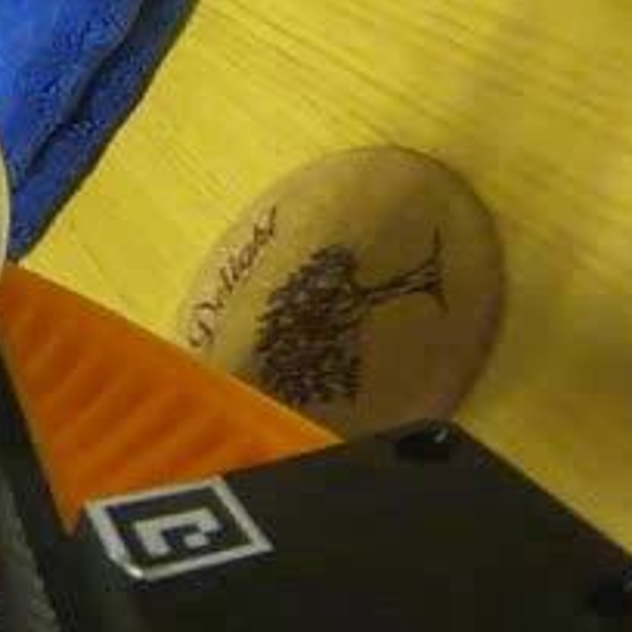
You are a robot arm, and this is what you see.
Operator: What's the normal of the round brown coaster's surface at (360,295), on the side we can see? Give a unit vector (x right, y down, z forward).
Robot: [-0.67, -0.18, -0.72]
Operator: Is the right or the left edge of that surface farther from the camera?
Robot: Left
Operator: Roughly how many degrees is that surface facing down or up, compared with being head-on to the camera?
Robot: 14° up
